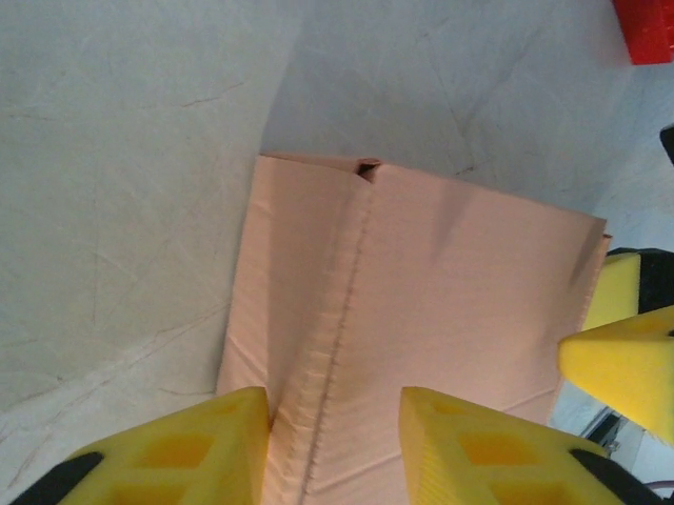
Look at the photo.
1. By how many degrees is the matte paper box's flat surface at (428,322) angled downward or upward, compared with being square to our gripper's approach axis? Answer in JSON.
{"direction": "up", "degrees": 8}
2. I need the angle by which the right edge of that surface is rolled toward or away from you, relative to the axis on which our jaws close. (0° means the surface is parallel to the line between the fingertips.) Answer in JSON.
{"direction": "away", "degrees": 38}
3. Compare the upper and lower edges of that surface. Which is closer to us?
Upper
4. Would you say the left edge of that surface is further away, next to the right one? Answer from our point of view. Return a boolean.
False
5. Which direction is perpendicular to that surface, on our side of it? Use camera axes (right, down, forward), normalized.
[0.62, 0.24, -0.74]
